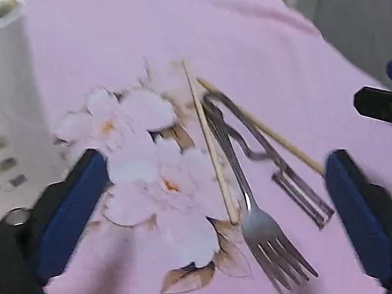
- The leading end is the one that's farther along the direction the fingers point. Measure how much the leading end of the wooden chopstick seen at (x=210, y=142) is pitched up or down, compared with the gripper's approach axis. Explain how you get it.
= Ends: upper (x=185, y=60); lower (x=235, y=224)
Axis, lower to upper (right, down, forward): x=-0.19, y=-0.74, z=0.65
Fingers: x=0.04, y=-0.49, z=0.87
Result: 19 degrees up
